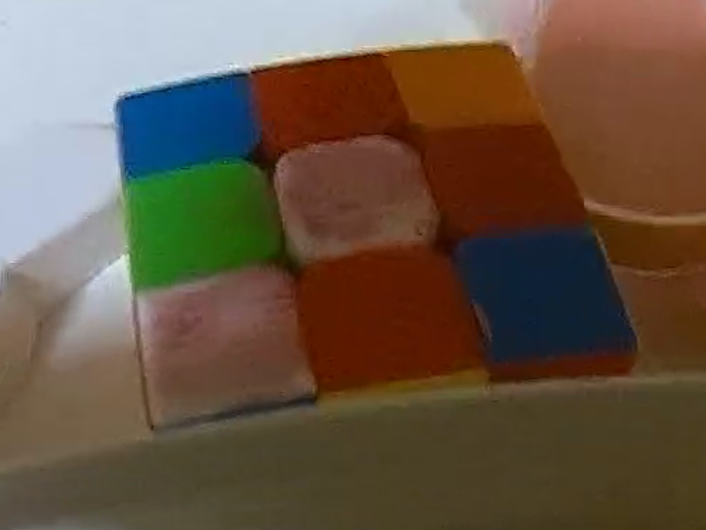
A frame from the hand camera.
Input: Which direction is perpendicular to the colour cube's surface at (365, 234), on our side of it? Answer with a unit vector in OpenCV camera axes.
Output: (0.03, -0.58, -0.81)
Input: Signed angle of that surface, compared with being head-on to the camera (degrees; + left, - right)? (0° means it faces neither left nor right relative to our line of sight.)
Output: -3
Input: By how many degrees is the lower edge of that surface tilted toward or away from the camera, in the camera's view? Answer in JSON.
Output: {"direction": "toward", "degrees": 38}
